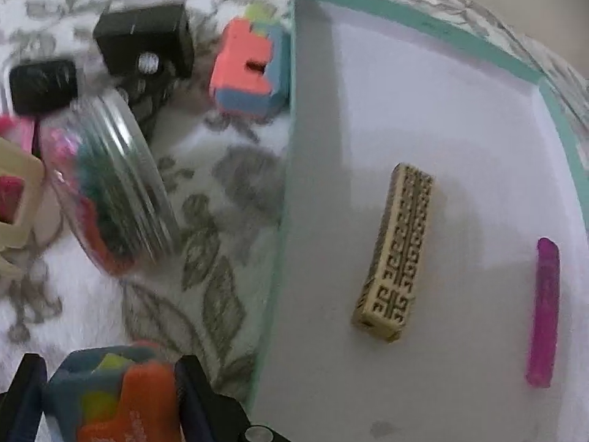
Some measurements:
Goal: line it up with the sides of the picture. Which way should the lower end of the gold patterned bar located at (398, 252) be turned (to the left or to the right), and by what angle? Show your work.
Ends: lower (373, 336); upper (414, 166)
Result: Turn it right by 14°
